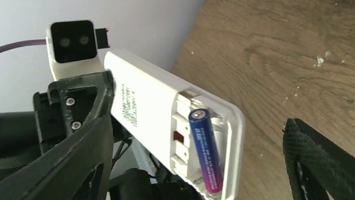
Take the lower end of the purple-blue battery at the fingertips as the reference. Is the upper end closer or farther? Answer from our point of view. Closer
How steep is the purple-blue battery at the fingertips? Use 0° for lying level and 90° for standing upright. 33°
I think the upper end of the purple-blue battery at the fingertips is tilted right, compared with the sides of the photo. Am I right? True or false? False
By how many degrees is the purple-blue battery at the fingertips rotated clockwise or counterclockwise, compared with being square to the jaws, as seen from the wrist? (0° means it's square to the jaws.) 12° counterclockwise
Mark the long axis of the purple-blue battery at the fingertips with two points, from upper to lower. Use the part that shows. (197, 109) and (216, 193)
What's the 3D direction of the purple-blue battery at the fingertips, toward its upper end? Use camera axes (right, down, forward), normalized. x=-0.22, y=-0.89, z=-0.41
